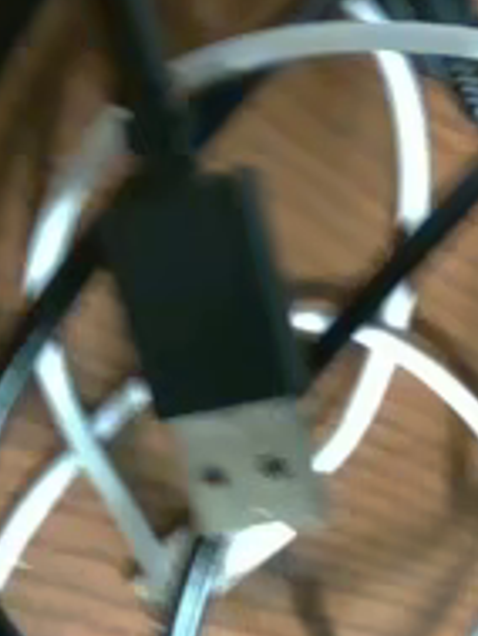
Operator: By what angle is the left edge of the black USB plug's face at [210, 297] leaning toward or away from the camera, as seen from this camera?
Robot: 9° away
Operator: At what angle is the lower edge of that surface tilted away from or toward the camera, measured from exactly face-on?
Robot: 13° away
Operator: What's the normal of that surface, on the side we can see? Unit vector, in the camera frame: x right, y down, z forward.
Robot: (-0.12, 0.24, -0.96)
